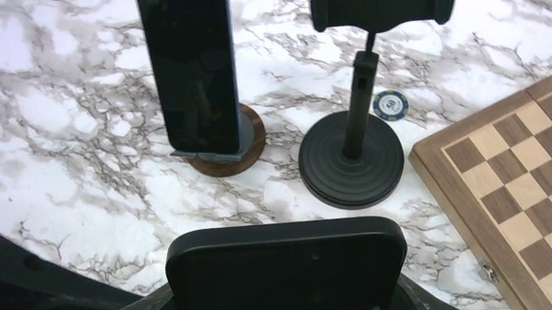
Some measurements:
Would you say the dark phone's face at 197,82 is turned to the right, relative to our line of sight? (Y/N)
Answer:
N
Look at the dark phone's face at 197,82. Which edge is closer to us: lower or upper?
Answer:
upper
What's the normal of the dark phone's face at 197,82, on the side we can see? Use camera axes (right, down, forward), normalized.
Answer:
x=-0.16, y=0.48, z=-0.86
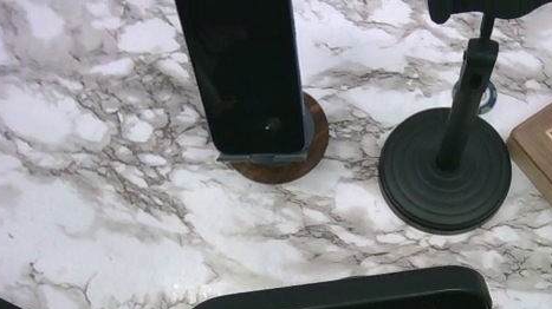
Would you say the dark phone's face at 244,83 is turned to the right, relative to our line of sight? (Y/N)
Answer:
N
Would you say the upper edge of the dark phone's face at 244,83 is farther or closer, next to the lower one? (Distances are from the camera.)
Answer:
closer
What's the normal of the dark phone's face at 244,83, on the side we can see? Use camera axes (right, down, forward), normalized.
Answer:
x=-0.15, y=0.50, z=-0.85
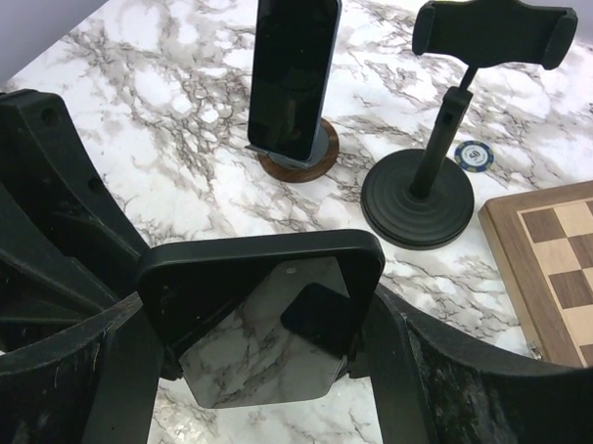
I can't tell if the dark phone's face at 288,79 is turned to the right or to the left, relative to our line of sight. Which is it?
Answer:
left
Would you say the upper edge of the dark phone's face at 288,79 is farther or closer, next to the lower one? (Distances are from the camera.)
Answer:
closer
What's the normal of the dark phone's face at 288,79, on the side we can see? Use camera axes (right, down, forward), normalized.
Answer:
x=-0.39, y=0.49, z=-0.78
